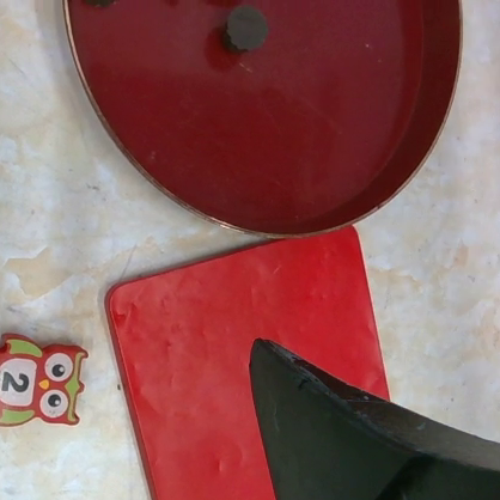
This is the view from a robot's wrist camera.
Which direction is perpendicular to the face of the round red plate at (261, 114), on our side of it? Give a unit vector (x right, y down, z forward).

[0.51, -0.04, -0.86]

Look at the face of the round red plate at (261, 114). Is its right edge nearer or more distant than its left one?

more distant

